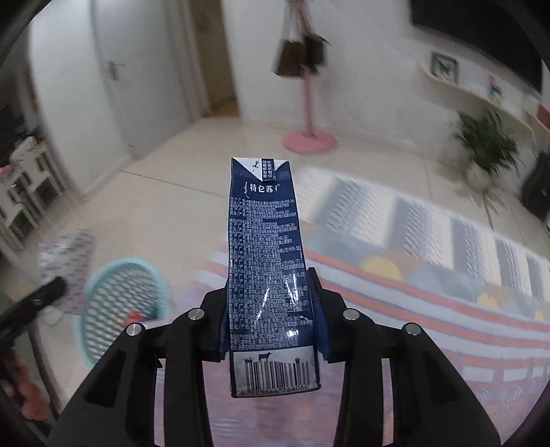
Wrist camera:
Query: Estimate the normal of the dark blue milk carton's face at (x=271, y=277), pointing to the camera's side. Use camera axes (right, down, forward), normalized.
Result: x=0.17, y=-0.50, z=-0.85
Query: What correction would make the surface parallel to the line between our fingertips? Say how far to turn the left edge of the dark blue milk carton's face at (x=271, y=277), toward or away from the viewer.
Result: turn it away from the viewer by 10°
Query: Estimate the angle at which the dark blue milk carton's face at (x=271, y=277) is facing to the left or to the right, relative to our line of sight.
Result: right by 10°
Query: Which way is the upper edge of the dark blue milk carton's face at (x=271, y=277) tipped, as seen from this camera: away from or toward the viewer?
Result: away
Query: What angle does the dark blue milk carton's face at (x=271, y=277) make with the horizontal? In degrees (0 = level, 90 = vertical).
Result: 21°
